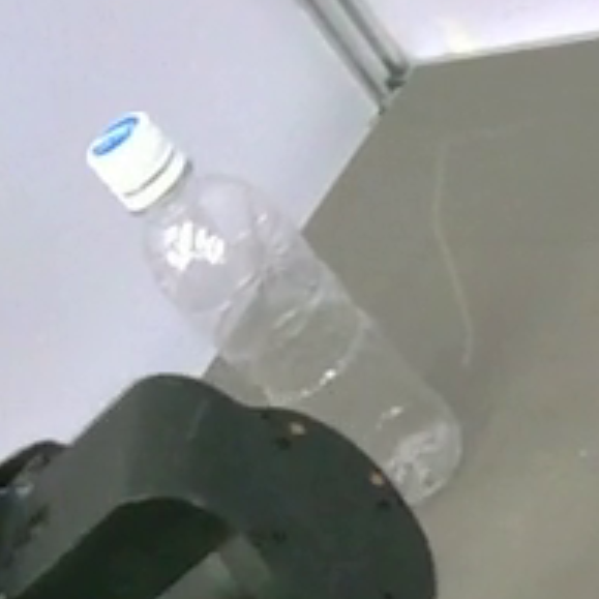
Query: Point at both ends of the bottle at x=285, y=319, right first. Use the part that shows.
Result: x=448, y=479 and x=99, y=136
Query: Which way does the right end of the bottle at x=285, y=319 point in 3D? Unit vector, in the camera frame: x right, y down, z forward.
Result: (0.66, 0.66, 0.36)
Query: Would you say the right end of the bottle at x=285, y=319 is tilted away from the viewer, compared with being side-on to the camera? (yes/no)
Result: yes
